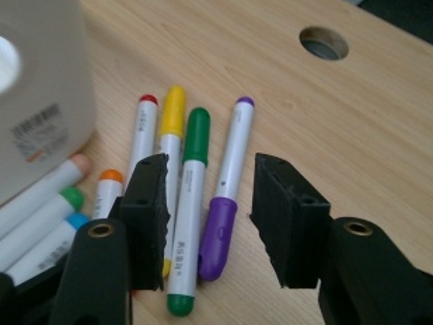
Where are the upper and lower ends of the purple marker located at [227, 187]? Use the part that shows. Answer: [247, 97] and [207, 280]
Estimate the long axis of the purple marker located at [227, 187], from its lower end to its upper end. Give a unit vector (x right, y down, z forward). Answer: x=0.20, y=-0.81, z=0.54
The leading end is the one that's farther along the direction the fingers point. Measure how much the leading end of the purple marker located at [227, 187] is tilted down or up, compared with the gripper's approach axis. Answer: 39° up
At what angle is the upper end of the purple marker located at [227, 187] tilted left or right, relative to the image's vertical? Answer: 12° right
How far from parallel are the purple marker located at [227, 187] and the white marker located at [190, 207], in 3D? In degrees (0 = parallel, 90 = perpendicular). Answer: 9°
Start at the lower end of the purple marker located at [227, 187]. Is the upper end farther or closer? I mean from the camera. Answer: farther
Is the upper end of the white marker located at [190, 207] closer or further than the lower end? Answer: further
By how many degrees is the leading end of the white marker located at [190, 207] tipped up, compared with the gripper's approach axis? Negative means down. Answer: 42
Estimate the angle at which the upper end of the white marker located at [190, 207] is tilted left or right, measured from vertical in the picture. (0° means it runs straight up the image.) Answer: 7° right
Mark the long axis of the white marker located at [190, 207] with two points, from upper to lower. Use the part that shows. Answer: [201, 108] and [177, 315]
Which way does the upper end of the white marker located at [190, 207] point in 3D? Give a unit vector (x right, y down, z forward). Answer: x=0.07, y=-0.86, z=0.50
